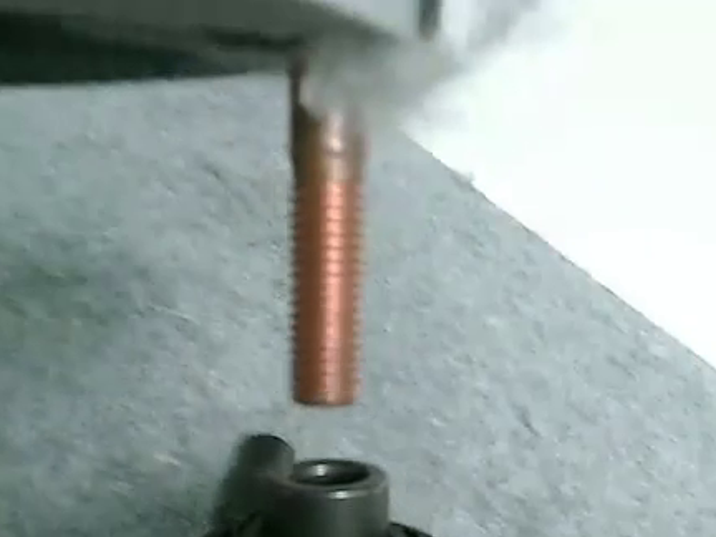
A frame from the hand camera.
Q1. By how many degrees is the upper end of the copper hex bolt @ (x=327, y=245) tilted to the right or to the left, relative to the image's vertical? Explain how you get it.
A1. Ends: upper (x=325, y=70); lower (x=330, y=405)
Result: To the left by 1°

